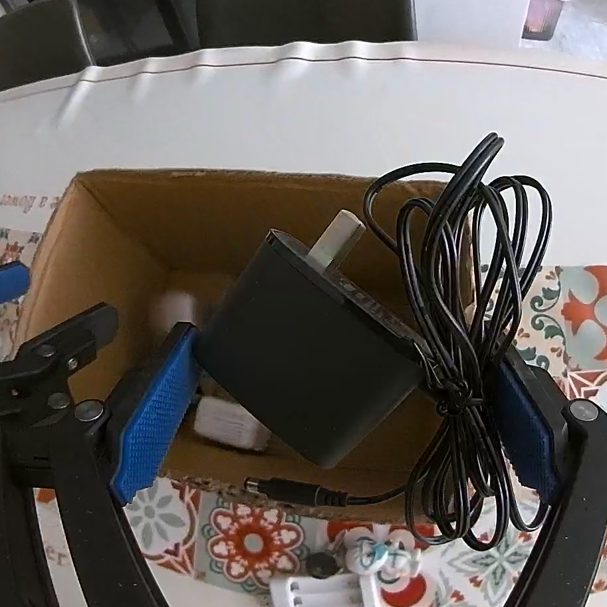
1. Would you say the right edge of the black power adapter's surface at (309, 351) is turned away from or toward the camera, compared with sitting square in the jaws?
toward the camera
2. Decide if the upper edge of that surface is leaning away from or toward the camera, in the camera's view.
toward the camera
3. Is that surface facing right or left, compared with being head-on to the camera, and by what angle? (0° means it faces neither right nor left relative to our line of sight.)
19° left
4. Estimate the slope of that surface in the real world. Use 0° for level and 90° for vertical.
29°
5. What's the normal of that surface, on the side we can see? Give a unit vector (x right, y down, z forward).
[-0.32, 0.17, -0.93]
